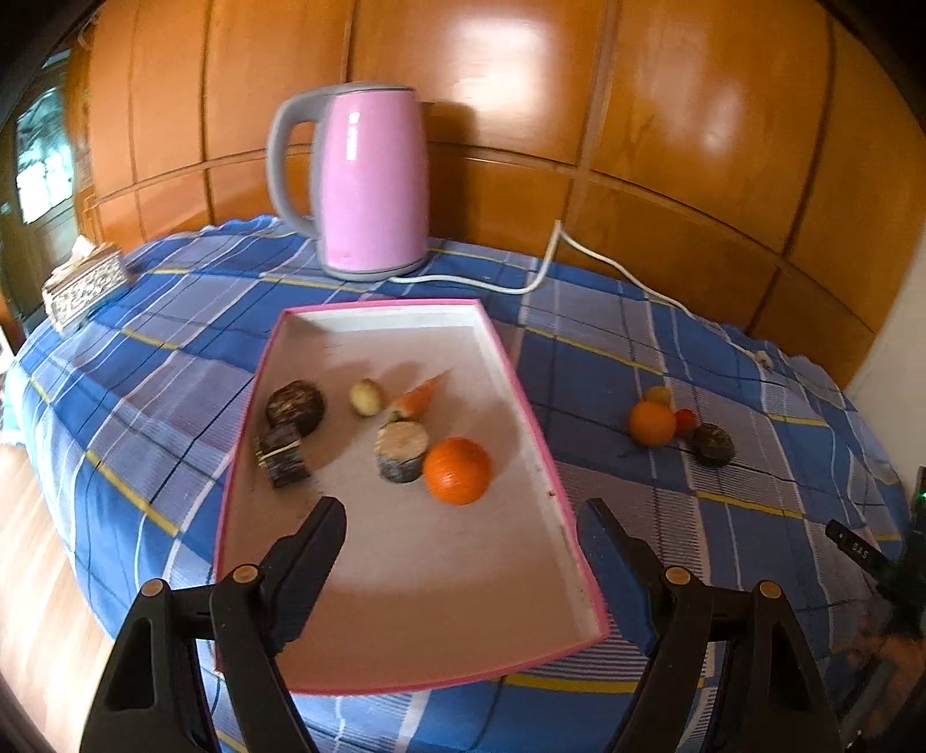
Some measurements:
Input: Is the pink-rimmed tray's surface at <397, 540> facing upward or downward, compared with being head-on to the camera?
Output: Upward.
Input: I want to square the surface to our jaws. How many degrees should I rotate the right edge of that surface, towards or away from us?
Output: Turn it 5° towards us.
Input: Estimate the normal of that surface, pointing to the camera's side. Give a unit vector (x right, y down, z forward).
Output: [0.10, -0.75, -0.65]
